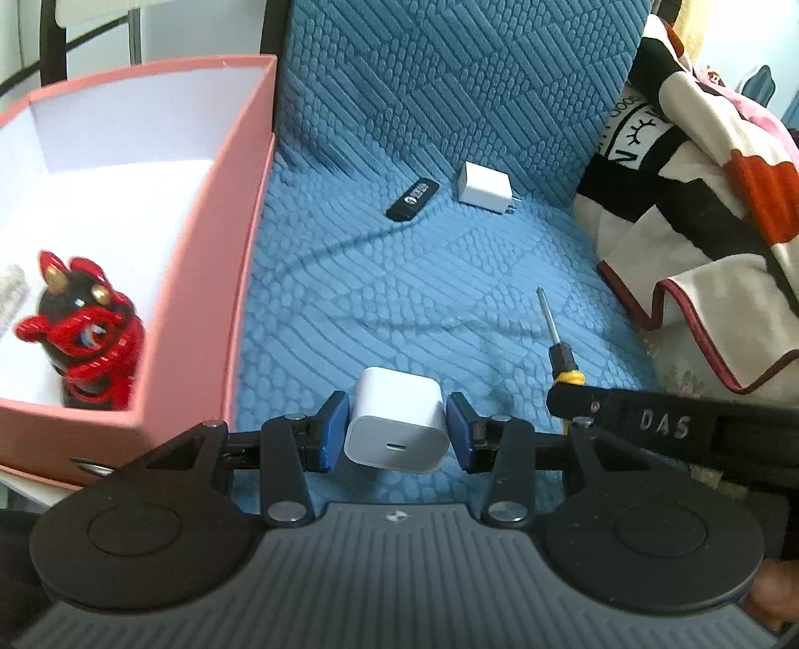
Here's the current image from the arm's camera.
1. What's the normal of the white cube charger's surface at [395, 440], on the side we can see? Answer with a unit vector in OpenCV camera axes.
x=-0.05, y=0.40, z=-0.91
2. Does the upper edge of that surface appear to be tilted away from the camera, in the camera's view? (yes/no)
No.
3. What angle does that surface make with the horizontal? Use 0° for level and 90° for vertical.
63°.
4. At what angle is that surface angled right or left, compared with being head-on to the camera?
Left by 5°.
